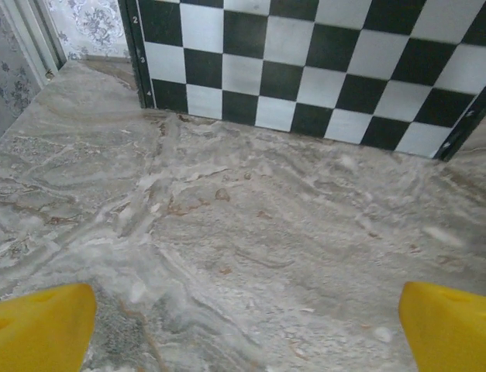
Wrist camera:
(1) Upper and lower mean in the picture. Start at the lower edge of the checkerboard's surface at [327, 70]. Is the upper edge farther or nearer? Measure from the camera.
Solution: nearer
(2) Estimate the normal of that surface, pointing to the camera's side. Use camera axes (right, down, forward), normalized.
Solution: [-0.19, 0.75, -0.63]
